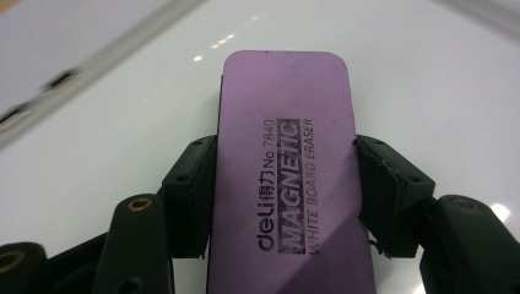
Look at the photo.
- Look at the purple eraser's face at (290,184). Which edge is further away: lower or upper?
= Upper.
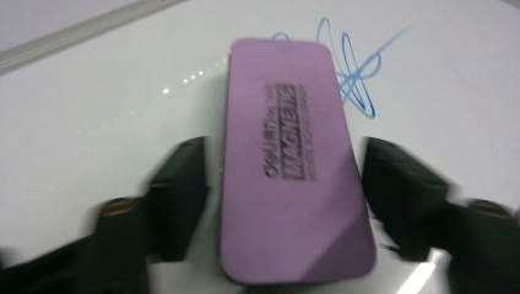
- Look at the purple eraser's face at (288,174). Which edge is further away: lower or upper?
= Upper.
